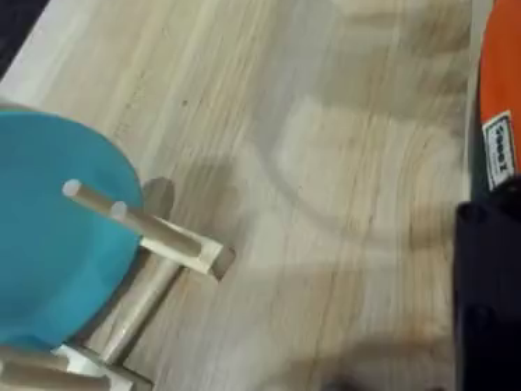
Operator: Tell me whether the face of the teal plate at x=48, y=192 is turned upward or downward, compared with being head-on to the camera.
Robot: down
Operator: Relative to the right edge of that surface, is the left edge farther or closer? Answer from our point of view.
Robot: closer
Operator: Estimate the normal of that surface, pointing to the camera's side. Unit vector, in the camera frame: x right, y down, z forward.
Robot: (0.66, 0.35, -0.67)
